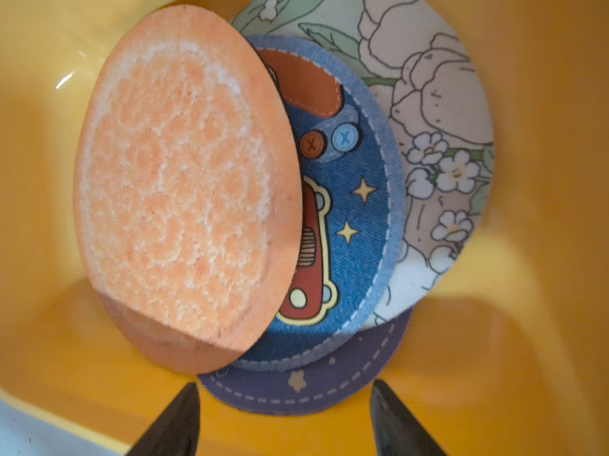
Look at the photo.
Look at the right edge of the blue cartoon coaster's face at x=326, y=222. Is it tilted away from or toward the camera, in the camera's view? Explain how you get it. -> Normal (right, down, forward): (-0.32, 0.06, -0.94)
Result: toward
